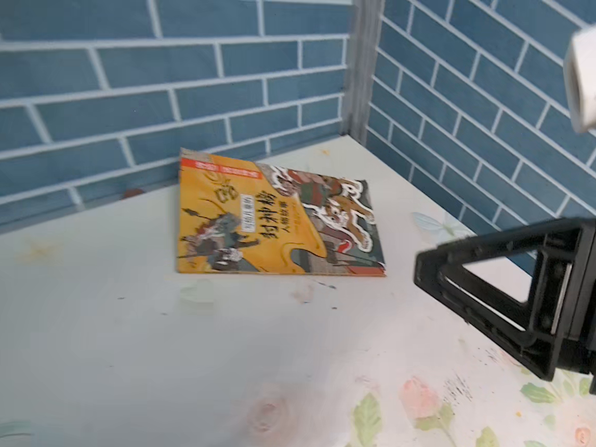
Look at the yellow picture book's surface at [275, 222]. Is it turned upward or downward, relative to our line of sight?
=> up
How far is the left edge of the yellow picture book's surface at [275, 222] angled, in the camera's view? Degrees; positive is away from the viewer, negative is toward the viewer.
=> -2
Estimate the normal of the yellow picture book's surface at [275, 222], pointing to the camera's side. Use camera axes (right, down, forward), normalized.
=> [0.07, -0.67, -0.74]
